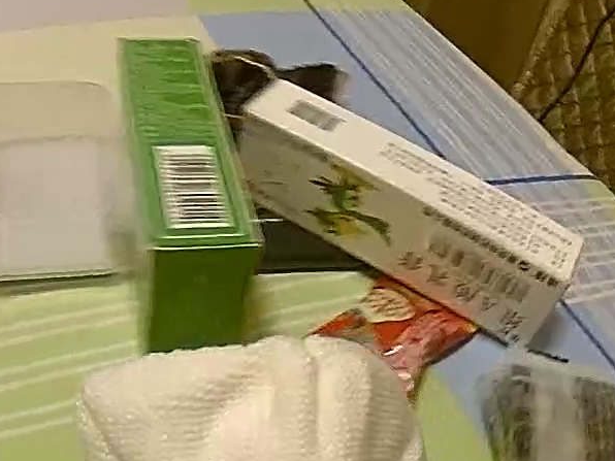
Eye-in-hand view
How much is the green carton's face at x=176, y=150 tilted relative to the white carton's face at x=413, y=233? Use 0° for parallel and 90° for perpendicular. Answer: 90°.
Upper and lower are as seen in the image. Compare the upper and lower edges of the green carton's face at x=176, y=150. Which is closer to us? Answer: The lower edge.
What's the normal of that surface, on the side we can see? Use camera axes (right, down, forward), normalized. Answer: [0.20, -0.74, -0.65]
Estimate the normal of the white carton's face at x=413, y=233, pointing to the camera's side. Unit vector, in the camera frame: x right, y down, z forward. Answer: [-0.45, 0.52, -0.73]
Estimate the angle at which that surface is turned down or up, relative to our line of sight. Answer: Down by 34°.
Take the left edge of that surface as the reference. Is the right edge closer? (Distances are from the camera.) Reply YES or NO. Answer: YES
